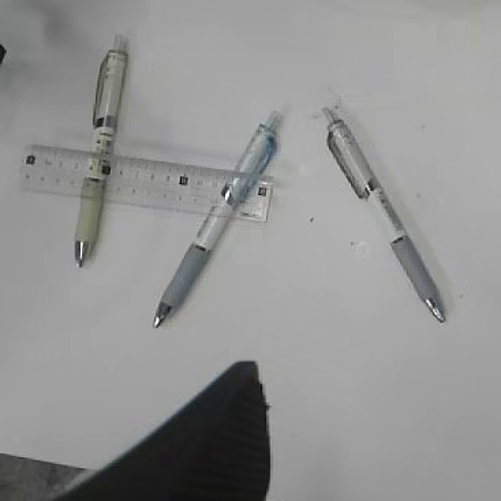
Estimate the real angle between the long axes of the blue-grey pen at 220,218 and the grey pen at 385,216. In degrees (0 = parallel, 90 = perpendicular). 60 degrees
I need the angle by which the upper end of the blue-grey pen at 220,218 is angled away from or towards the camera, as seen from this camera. Towards the camera by 4 degrees
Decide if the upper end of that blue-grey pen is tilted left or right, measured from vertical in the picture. Right
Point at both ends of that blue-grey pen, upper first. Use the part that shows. 281,115 and 154,326
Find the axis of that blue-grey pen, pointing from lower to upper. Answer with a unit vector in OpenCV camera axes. [0.49, -0.87, -0.08]
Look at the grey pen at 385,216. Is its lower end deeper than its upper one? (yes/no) No
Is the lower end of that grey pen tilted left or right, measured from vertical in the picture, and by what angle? Right by 30 degrees
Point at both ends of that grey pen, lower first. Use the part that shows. 445,320 and 323,109
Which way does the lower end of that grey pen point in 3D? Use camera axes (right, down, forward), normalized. [0.44, 0.85, -0.27]
